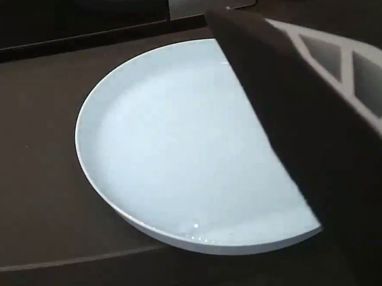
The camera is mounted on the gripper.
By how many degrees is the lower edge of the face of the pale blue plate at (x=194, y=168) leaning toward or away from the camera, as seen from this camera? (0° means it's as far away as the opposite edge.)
44 degrees toward the camera
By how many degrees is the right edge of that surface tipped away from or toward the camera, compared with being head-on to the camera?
1 degree away from the camera
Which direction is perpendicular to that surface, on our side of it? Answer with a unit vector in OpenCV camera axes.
(0.00, -0.73, -0.69)
